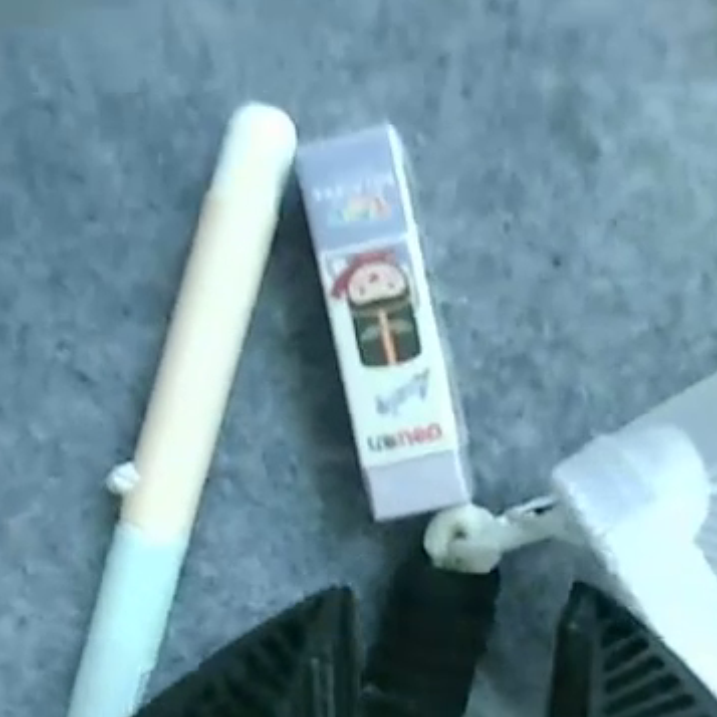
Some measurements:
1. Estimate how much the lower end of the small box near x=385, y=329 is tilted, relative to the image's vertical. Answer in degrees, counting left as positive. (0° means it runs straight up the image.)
-11
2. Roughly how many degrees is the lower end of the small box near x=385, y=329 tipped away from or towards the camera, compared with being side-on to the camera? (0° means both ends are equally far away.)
6° towards
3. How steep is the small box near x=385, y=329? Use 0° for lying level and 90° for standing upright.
0°
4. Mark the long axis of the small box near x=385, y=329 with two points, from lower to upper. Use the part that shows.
x=421, y=513 and x=346, y=132
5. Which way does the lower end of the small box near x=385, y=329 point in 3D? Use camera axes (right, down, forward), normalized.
[0.19, 0.98, -0.08]
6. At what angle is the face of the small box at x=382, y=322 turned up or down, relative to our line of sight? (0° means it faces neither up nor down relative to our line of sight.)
6° up
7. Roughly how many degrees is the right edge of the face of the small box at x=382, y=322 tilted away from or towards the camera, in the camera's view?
4° towards
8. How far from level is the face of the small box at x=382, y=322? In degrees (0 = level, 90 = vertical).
1°
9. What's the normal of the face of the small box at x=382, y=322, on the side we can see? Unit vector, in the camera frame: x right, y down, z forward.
[-0.09, -0.07, -0.99]
